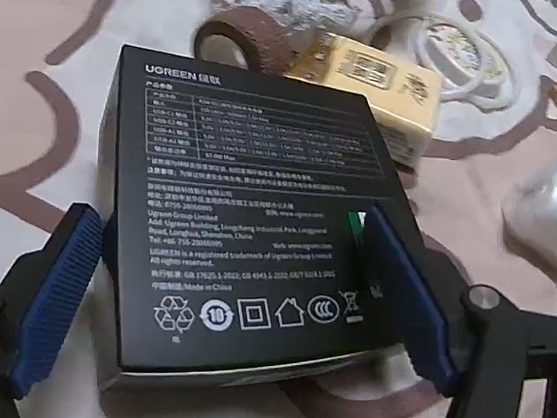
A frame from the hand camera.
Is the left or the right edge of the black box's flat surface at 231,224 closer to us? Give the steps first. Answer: Normal (right, down, forward): x=0.42, y=-0.48, z=-0.77
Result: Left.
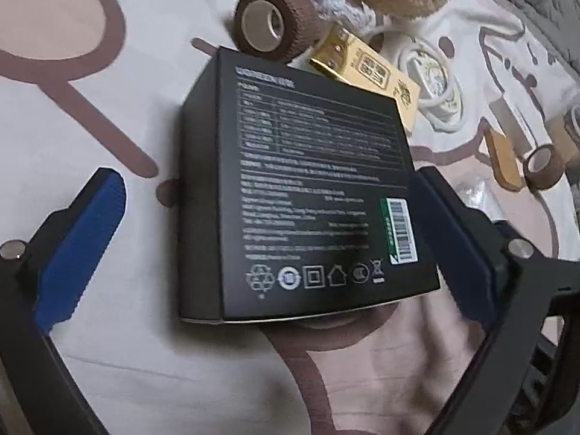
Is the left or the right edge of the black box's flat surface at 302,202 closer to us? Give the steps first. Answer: Normal (right, down, forward): x=0.50, y=-0.25, z=-0.83
Result: Left.
